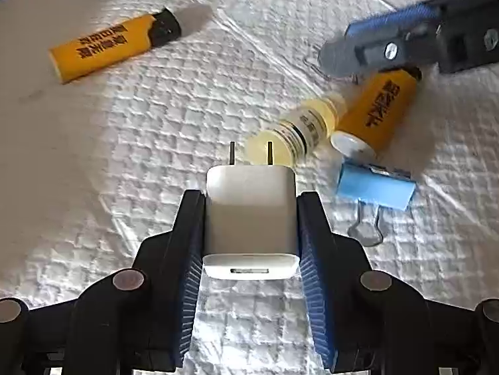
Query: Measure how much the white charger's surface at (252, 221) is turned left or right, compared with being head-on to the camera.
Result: 5 degrees right
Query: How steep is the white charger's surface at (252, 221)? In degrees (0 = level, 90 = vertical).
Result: 13 degrees
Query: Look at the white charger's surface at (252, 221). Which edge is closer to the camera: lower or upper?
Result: lower
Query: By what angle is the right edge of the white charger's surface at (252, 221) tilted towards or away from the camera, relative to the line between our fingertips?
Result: 3 degrees away
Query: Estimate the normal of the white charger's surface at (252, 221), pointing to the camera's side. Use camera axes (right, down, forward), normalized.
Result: [0.08, -0.35, -0.93]
